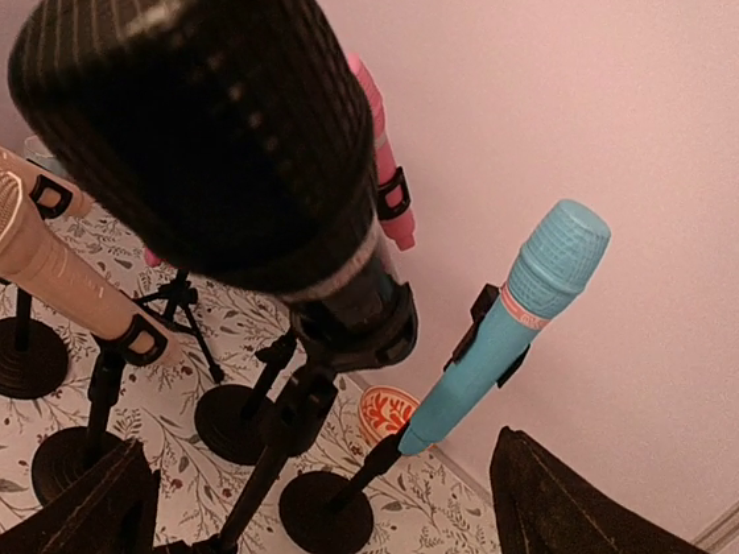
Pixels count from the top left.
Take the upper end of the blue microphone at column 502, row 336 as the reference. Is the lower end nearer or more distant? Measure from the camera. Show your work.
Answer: Ends: lower column 401, row 453; upper column 590, row 210
Axis, upper to lower (right, down, forward): [-0.36, 0.73, 0.58]
Result: more distant
